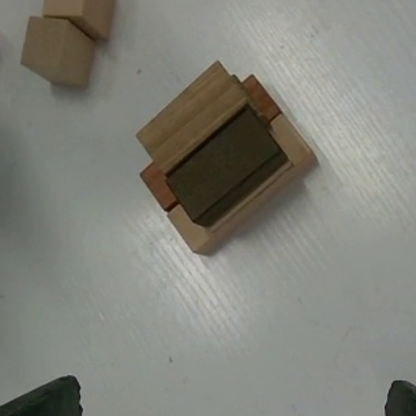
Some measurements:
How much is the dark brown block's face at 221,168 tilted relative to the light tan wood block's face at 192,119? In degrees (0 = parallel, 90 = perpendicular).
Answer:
2 degrees.
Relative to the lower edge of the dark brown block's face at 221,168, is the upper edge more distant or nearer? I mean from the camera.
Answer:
More distant.
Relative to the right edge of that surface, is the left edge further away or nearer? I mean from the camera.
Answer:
Further away.
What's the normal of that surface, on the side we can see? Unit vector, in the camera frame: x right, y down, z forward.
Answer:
x=-0.35, y=-0.16, z=-0.92
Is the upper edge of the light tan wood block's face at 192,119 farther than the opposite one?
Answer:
Yes.
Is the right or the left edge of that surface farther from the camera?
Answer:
Left.
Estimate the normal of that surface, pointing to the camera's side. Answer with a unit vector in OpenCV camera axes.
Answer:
x=-0.37, y=-0.18, z=-0.91
